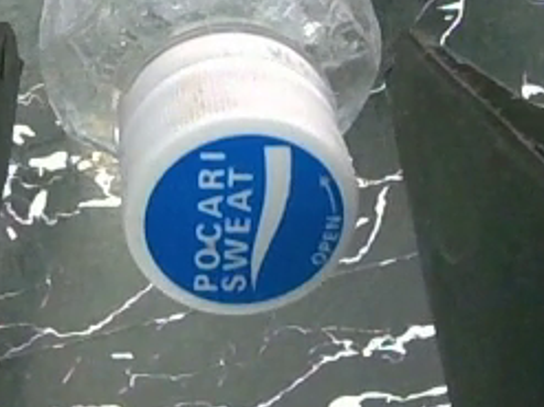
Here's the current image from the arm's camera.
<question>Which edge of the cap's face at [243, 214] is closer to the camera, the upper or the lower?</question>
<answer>The upper edge</answer>
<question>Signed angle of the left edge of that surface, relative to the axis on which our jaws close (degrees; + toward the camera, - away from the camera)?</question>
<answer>7</answer>
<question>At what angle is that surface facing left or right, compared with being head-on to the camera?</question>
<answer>Right by 10°</answer>
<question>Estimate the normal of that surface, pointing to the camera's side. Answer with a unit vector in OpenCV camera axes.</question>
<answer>[0.18, 0.55, -0.82]</answer>
